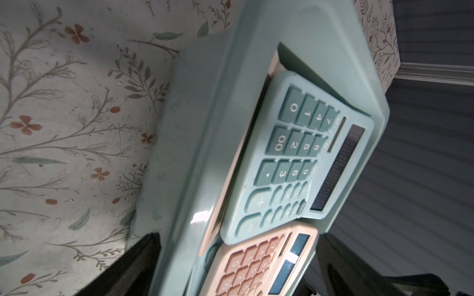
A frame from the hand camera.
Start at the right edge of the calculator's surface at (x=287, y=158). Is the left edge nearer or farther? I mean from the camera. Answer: Nearer
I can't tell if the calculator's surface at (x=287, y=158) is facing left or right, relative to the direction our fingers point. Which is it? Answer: Right
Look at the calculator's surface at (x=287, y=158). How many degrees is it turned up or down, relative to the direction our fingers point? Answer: 2 deg down
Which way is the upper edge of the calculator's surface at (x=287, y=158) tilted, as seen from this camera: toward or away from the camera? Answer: Toward the camera
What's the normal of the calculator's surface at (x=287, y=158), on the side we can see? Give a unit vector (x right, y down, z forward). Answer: [0.55, 0.41, -0.73]
